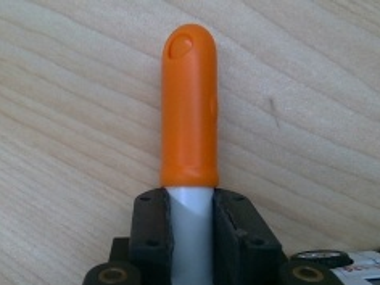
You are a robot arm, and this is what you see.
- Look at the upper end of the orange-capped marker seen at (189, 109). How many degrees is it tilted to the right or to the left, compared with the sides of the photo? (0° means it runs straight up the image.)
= 1° to the right
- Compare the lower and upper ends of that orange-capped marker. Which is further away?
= the upper end
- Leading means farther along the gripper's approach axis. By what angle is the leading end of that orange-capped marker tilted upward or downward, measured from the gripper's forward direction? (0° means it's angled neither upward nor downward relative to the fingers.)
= 75° upward
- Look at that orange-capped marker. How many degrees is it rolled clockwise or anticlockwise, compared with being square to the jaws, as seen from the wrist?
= 0°
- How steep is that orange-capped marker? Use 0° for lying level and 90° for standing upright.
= 3°
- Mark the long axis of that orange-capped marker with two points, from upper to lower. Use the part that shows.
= (191, 24) and (188, 186)
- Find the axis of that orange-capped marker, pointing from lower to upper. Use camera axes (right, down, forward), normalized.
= x=0.01, y=-0.99, z=0.10
